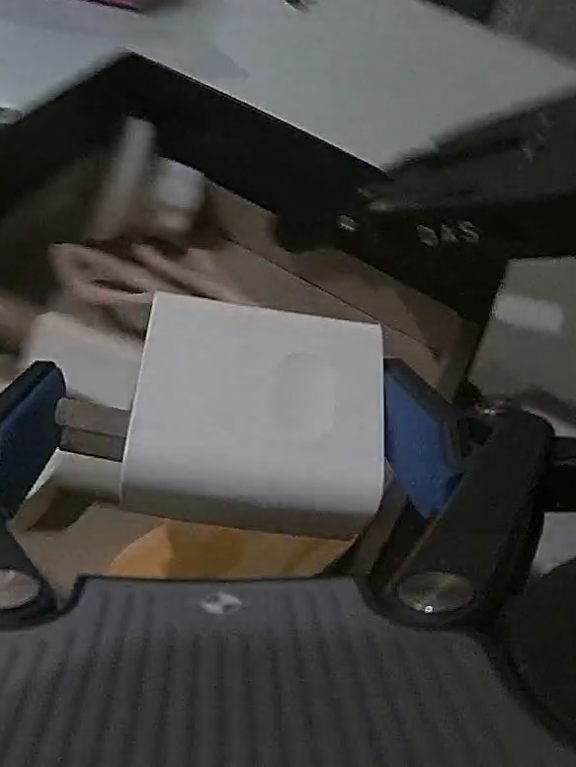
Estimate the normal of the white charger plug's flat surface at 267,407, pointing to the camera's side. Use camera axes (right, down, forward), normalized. x=0.13, y=-0.48, z=-0.87
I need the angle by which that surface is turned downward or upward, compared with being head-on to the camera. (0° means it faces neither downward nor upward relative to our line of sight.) Up by 27°
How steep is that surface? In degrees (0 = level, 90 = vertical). 8°
